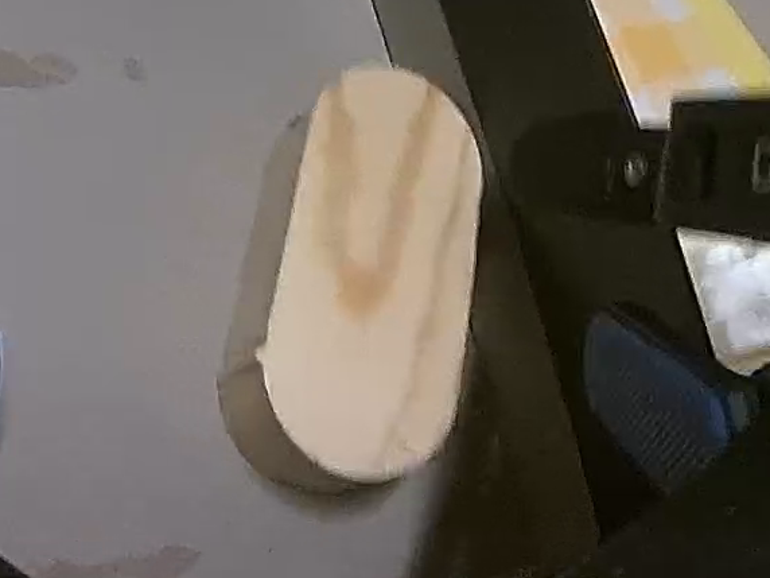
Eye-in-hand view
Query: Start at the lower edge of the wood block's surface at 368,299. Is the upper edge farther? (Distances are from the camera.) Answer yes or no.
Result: Yes.
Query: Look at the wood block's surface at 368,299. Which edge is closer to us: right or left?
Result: Left.
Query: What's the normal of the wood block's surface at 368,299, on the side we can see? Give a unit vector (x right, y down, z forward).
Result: [0.48, -0.27, -0.83]
